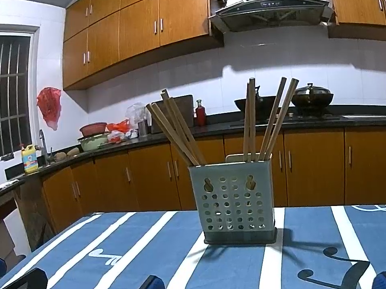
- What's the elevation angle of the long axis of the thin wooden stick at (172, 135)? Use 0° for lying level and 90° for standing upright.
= 60°.
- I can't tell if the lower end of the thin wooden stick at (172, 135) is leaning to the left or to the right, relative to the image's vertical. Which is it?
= Right.
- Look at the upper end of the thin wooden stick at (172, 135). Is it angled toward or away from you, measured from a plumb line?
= Toward.
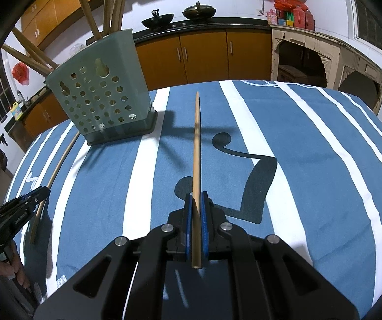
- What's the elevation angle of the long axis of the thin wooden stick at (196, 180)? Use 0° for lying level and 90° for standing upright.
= 4°.
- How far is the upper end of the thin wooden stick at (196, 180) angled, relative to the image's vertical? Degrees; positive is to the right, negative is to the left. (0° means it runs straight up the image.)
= 0
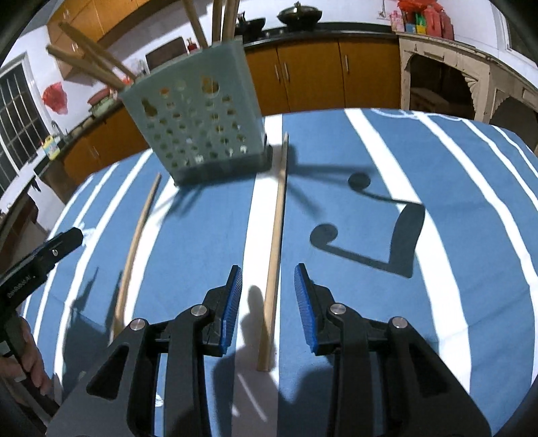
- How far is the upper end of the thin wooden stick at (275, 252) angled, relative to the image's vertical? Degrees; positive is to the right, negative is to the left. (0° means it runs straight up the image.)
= 5
